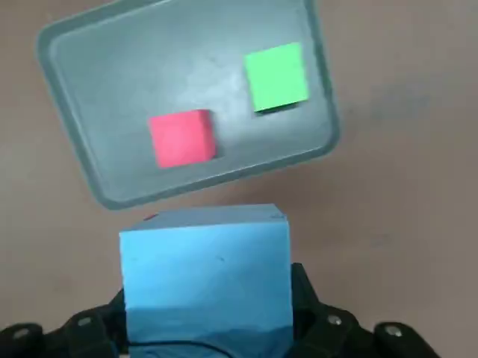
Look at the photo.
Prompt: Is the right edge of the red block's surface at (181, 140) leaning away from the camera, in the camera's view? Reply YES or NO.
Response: NO

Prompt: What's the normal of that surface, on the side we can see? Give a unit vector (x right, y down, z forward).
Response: x=-0.07, y=0.22, z=-0.97

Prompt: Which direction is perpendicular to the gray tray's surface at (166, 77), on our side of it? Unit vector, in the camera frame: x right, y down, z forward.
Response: x=-0.04, y=0.22, z=-0.97

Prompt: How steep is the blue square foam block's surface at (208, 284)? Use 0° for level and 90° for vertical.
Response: 13°.

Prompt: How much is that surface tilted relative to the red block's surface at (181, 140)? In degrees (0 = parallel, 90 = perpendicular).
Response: 13°.

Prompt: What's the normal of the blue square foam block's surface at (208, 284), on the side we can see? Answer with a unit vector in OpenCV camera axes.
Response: x=-0.01, y=-0.01, z=-1.00

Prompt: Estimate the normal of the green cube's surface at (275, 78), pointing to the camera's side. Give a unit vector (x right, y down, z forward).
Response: x=-0.04, y=0.21, z=-0.98

